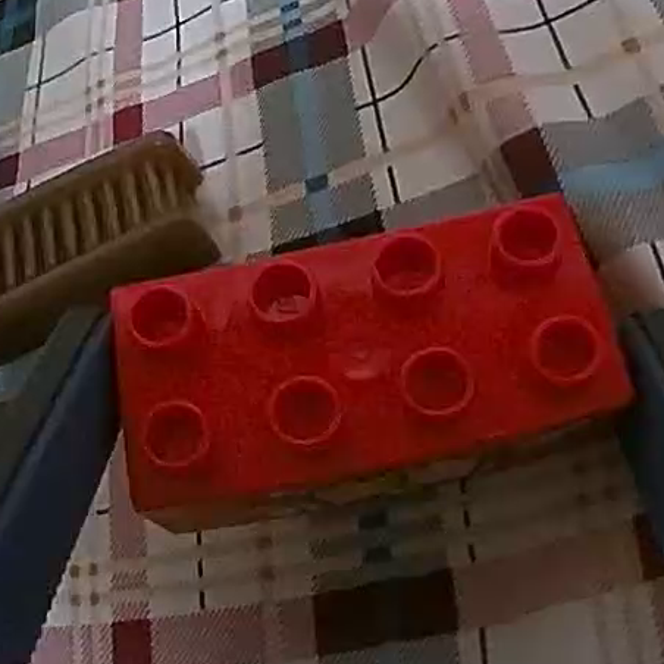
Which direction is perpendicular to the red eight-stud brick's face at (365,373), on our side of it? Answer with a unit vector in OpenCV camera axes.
[-0.10, -0.30, -0.95]

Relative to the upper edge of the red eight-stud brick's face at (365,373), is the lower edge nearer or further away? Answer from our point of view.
Nearer.

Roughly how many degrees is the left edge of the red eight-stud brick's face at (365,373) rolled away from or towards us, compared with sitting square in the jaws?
Away from us by 4°.

